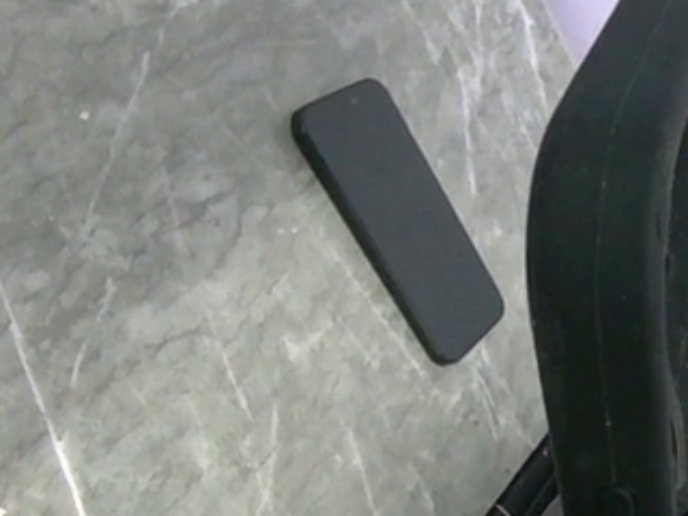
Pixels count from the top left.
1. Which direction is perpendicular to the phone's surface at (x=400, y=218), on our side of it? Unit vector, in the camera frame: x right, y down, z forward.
(0.64, -0.29, -0.72)
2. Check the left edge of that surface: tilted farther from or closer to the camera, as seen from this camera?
Closer to the camera
